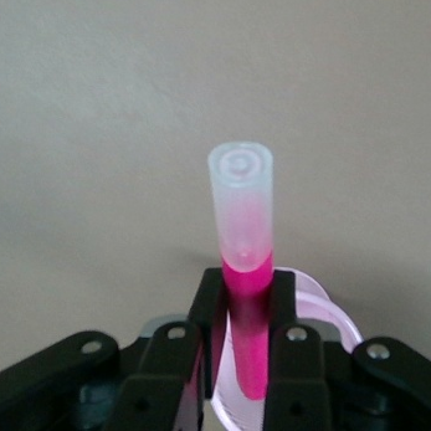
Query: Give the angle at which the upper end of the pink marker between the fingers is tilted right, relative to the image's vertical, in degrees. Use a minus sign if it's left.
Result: -5
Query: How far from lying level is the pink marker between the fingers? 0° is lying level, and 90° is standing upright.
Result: 44°
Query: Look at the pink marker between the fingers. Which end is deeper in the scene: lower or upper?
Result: lower
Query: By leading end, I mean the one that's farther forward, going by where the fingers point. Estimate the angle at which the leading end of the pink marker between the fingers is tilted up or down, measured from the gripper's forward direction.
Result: down by 57°
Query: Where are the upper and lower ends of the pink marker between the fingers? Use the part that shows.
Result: <236, 142> and <257, 399>
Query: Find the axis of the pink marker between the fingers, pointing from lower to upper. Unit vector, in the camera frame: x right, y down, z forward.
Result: (-0.09, -0.68, -0.73)
